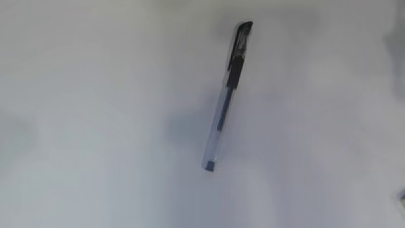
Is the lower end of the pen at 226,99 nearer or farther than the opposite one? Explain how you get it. Ends: lower 206,170; upper 248,21
Axis, upper to lower (right, down, forward): (-0.26, 0.94, -0.21)
Result: nearer
